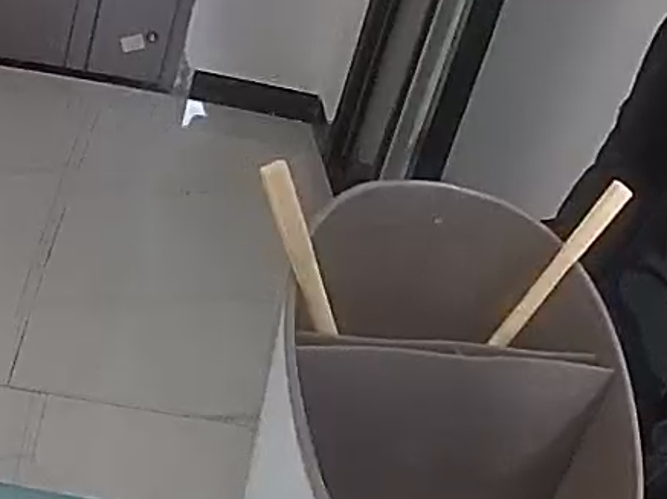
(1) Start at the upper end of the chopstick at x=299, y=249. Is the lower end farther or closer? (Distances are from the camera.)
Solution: farther
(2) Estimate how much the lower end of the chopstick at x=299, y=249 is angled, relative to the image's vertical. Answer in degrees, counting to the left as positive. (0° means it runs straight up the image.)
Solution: -18
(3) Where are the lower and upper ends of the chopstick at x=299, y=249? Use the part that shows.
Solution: x=327, y=337 and x=270, y=161
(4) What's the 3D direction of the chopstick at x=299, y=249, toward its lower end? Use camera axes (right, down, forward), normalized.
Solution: [0.26, 0.86, 0.44]
